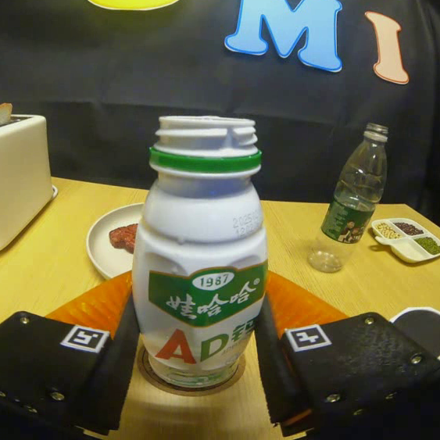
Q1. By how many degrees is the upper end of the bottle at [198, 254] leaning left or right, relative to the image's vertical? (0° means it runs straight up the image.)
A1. 5 degrees right.

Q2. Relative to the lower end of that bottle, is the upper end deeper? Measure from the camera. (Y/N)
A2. N

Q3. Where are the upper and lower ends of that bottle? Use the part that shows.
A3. [210, 116] and [186, 387]

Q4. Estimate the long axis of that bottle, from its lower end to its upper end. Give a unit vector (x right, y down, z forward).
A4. x=0.08, y=-0.96, z=-0.27

